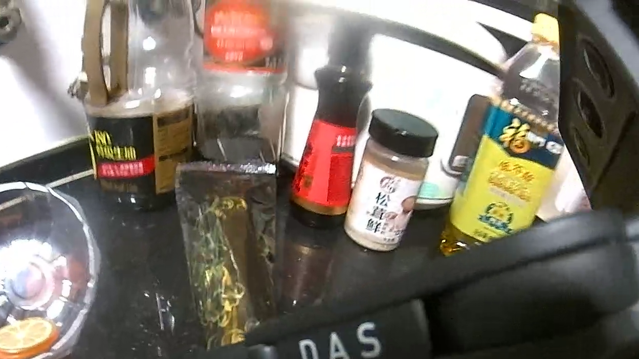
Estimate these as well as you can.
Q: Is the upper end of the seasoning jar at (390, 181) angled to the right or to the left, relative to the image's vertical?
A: to the right
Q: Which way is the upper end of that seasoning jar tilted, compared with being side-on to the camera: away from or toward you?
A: toward me
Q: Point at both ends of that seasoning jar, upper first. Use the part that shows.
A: (407, 111) and (369, 250)
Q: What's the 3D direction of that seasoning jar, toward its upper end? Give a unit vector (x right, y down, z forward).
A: x=0.17, y=-0.90, z=-0.39
